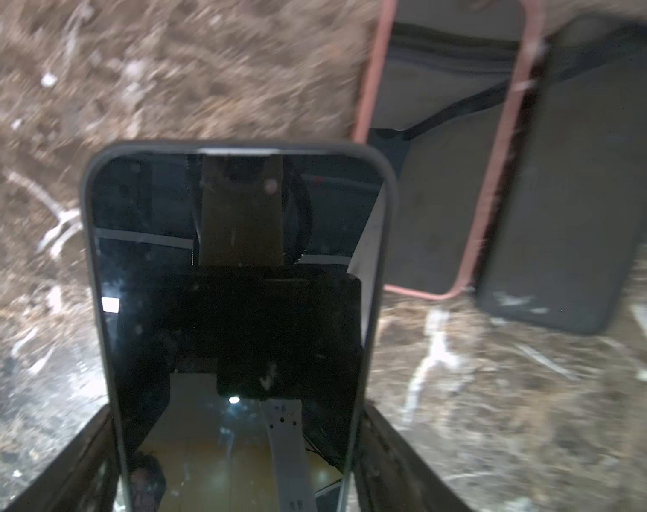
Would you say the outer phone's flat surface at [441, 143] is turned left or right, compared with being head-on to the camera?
Right

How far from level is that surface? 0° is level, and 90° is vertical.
1 deg

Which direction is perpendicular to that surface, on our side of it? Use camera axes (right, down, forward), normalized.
x=0.23, y=0.13, z=-0.96

